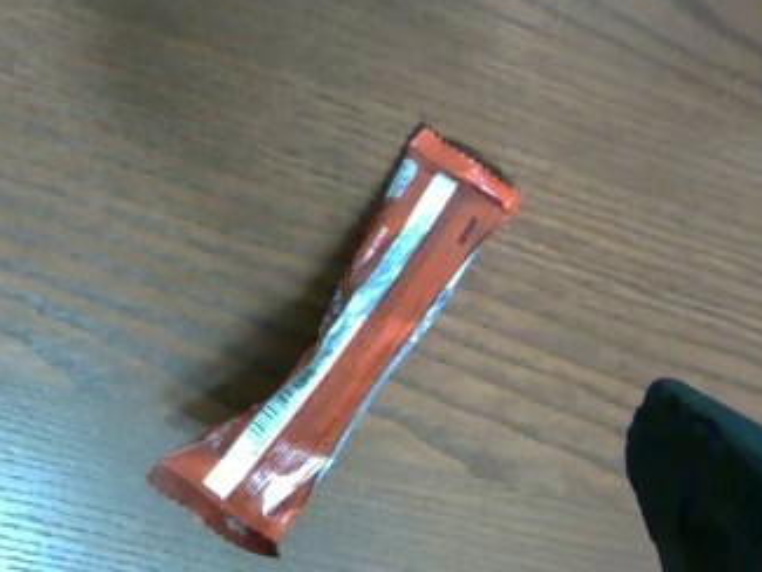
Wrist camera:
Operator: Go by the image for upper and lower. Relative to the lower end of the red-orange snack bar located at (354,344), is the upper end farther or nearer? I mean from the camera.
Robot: farther
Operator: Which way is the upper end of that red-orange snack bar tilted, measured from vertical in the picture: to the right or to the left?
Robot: right
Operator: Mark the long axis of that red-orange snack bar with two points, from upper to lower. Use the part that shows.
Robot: (478,160) and (219,542)
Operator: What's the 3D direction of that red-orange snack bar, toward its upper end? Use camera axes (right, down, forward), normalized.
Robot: (0.54, -0.78, 0.31)
